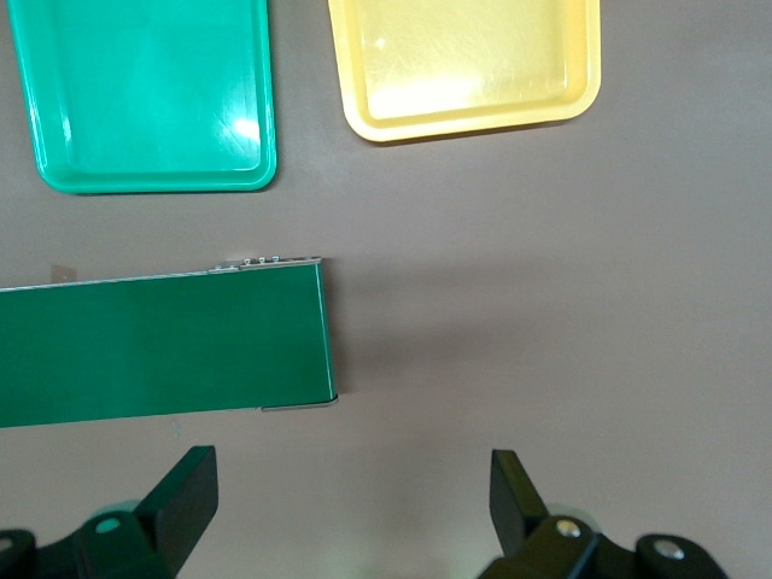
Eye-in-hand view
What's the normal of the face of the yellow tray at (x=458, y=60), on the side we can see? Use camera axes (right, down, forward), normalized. [0.01, 0.21, -0.98]
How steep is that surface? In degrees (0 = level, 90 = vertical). 0°.
